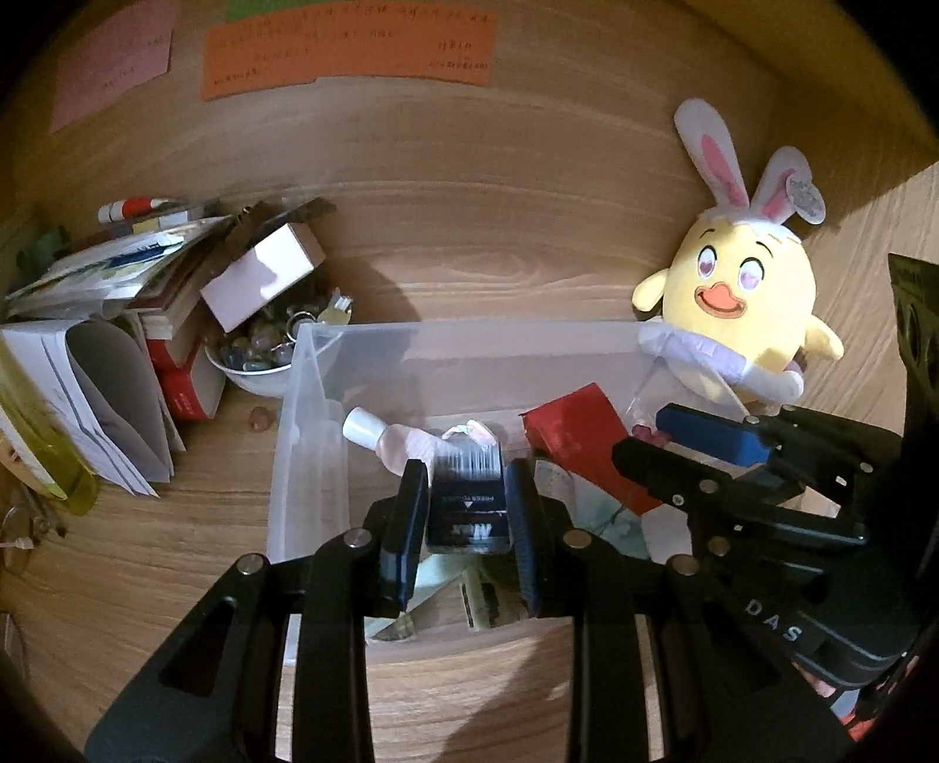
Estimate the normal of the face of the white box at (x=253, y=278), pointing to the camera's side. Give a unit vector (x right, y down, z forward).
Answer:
[0.30, 0.45, -0.84]
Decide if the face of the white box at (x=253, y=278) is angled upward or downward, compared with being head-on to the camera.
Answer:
Downward.
